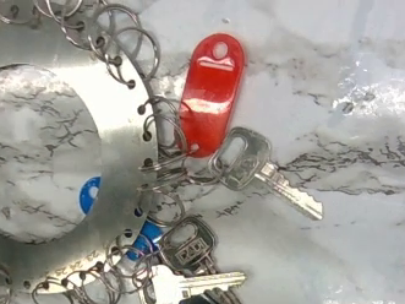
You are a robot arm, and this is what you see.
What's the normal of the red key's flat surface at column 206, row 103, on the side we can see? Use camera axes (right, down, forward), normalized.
x=-0.19, y=0.06, z=-0.98
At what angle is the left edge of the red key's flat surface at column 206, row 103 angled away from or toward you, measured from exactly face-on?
away from me by 11°
